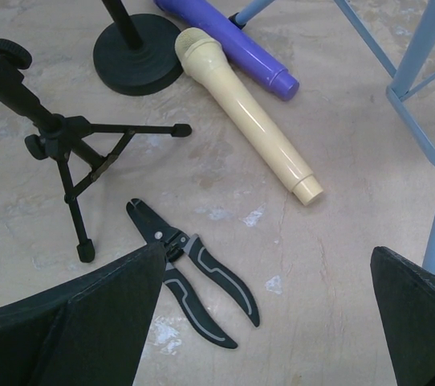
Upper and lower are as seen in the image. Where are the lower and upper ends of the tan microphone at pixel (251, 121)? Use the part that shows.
(315, 198) and (179, 33)

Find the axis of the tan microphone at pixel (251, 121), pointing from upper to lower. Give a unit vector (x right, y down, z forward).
(0.56, 0.76, -0.32)

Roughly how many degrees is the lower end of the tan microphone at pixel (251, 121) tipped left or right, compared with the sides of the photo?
40 deg right

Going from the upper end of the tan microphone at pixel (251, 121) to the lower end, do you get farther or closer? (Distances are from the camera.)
closer

